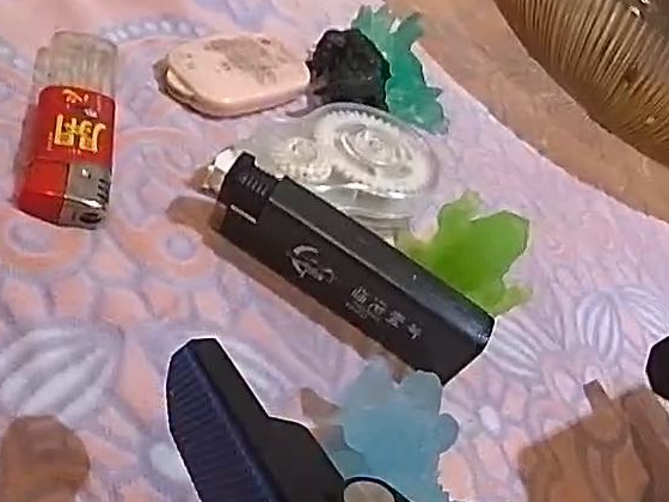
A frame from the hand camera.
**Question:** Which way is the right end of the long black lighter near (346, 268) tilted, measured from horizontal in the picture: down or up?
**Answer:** Down

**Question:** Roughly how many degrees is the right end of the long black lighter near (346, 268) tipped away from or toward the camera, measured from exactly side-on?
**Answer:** 4 degrees away from the camera

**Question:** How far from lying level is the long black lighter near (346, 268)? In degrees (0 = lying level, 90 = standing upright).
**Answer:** 1 degree

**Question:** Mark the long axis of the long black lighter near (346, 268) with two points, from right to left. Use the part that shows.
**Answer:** (473, 365) and (213, 174)

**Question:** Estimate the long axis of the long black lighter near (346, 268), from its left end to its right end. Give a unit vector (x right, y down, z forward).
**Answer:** [0.82, 0.57, 0.04]

